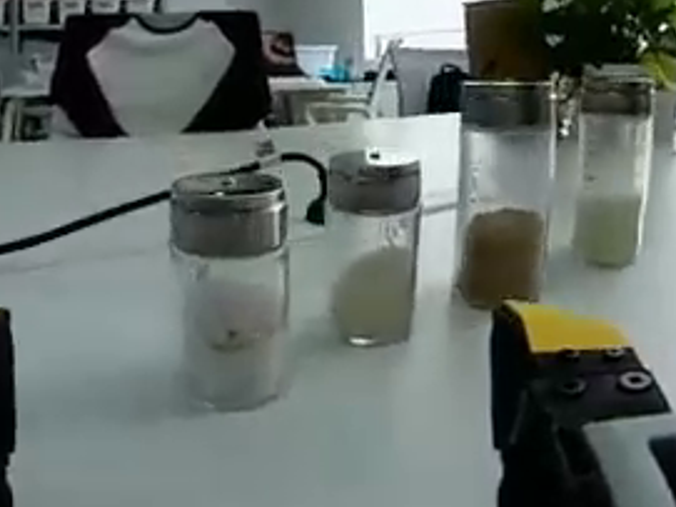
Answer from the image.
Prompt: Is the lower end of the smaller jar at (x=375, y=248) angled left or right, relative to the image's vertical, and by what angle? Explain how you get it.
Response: Ends: lower (x=370, y=345); upper (x=376, y=151)
Result: 2° left

